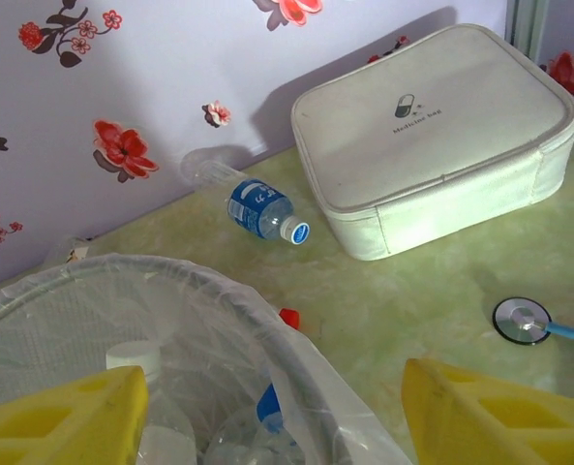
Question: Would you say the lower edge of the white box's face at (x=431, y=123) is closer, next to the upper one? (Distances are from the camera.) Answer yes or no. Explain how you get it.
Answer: Normal (right, down, forward): [-0.35, -0.52, -0.78]
Result: yes

